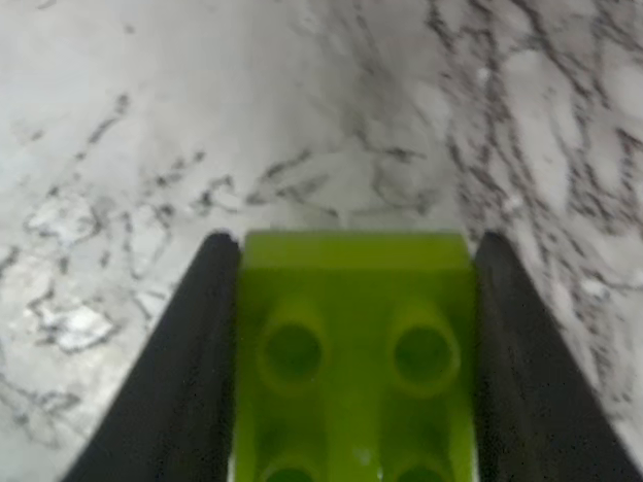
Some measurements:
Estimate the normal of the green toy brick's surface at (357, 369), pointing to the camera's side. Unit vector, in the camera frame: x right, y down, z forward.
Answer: x=-0.05, y=0.38, z=-0.92
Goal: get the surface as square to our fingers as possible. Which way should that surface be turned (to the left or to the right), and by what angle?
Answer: Turn it 2 degrees to the right.
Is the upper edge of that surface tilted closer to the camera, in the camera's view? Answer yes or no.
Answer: Yes.
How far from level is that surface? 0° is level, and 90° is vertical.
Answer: 9 degrees.
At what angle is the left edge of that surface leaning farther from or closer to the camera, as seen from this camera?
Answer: 1 degree farther from the camera.
